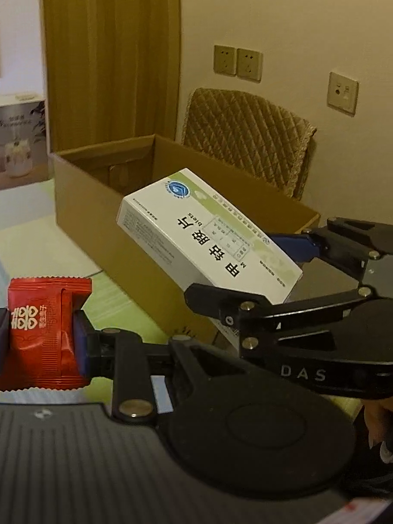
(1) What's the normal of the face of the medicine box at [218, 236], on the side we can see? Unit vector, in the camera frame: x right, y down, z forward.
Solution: x=0.37, y=-0.57, z=-0.73
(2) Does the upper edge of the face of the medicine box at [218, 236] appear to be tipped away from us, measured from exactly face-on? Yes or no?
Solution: Yes.
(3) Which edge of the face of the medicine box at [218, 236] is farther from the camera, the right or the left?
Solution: The right edge.
